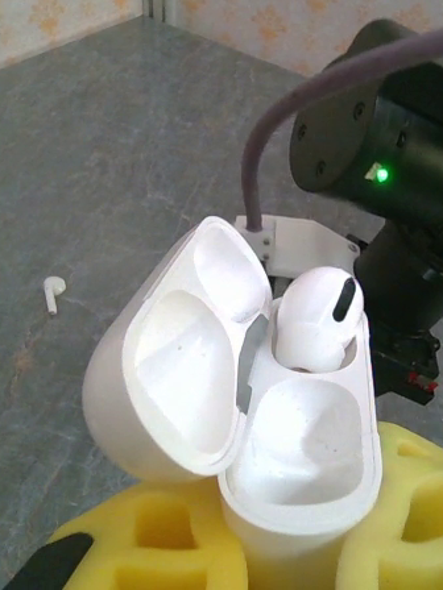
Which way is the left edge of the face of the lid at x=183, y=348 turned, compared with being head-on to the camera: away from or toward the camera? toward the camera
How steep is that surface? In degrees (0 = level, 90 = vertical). 40°
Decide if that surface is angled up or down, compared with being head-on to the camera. up
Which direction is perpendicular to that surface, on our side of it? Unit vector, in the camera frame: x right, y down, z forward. x=0.68, y=-0.54, z=-0.49
